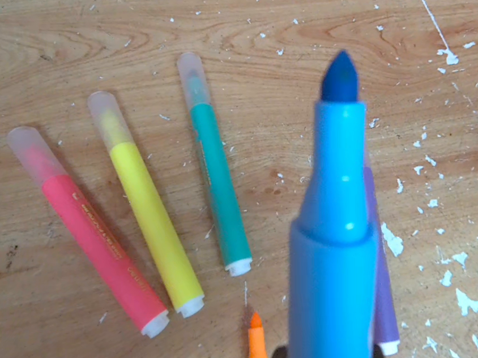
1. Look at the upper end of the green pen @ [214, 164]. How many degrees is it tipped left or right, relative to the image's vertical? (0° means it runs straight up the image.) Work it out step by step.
Ends: upper [187, 52]; lower [241, 275]
Result: left by 14 deg
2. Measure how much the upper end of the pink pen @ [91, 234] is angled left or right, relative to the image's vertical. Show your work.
Ends: upper [16, 127]; lower [160, 331]
Result: left by 35 deg
